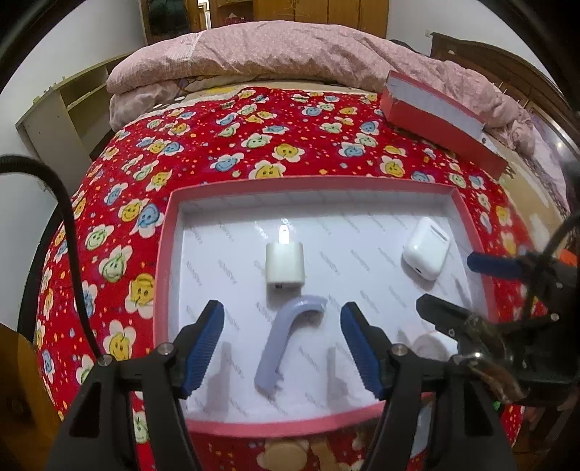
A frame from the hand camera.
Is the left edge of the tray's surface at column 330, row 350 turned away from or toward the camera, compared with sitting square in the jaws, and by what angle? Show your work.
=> Normal (right, down, forward): (0.08, -0.44, -0.89)
Line between the fingertips: (1.00, 0.01, 0.05)
Result: Toward the camera by 2°.
